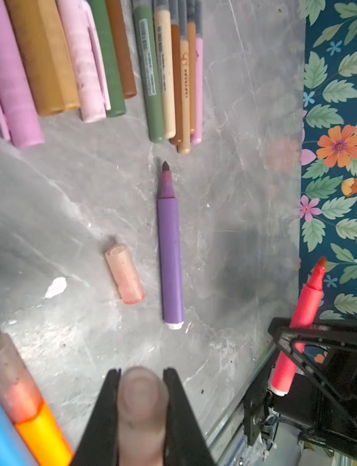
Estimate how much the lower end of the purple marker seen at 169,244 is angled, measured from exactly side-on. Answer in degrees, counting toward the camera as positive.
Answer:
-9
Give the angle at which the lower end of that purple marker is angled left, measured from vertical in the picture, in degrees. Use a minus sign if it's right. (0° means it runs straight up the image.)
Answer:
-3
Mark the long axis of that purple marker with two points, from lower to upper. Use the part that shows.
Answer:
174,329 and 165,161
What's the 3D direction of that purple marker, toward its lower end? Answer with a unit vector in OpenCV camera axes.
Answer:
[0.05, 0.99, 0.11]
